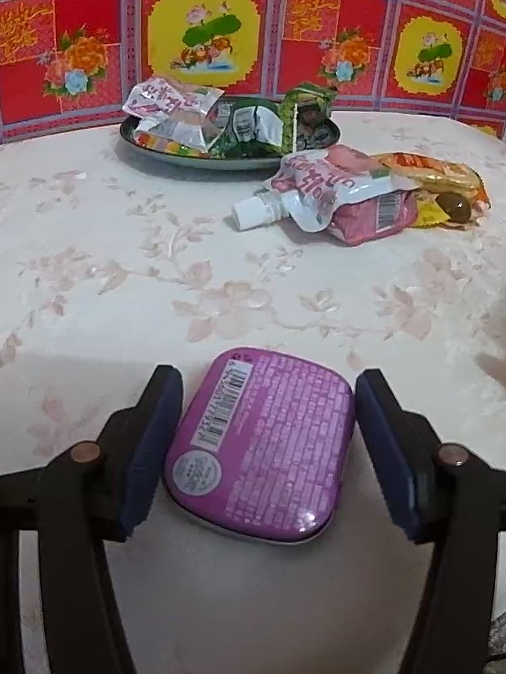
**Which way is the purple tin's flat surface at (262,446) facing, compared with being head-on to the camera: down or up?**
Up

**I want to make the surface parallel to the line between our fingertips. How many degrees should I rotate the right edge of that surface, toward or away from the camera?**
Turn it 3 deg toward the camera

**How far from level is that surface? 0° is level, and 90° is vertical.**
5 deg

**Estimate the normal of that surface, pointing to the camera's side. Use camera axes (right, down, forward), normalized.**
x=0.04, y=-0.60, z=-0.80

